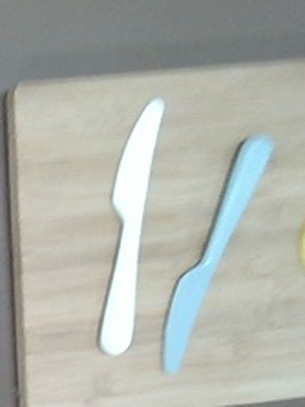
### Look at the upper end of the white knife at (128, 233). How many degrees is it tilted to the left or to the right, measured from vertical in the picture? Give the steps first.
Ends: upper (144, 100); lower (114, 355)
Result: right by 7 degrees

